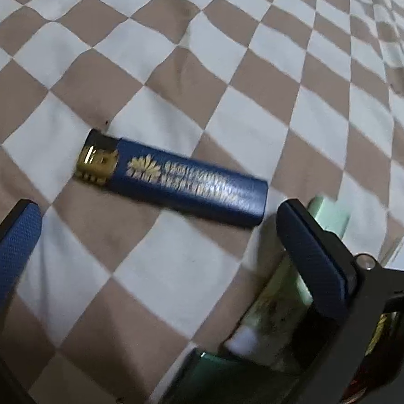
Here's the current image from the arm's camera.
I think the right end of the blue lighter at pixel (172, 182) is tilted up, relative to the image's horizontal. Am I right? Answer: no
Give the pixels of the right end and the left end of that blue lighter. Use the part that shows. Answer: (265, 209) and (80, 151)
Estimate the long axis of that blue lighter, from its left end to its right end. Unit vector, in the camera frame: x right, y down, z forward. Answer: x=0.95, y=0.29, z=0.14
